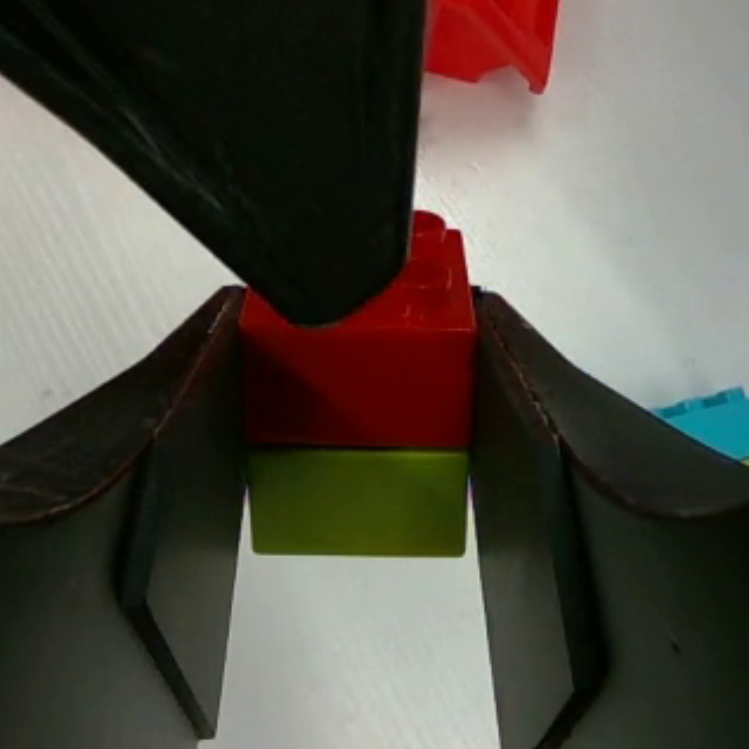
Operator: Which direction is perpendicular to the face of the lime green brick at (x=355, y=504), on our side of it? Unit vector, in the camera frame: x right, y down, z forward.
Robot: x=-0.05, y=0.54, z=-0.84
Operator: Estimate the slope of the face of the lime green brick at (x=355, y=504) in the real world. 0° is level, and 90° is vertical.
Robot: 43 deg.
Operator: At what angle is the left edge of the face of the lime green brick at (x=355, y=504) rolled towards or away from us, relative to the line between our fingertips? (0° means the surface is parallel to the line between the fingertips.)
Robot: Away by 3 deg.
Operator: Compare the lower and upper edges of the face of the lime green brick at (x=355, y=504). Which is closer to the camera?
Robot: Upper.
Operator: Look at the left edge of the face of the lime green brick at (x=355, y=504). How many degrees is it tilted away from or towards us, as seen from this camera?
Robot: Away by 5 deg.
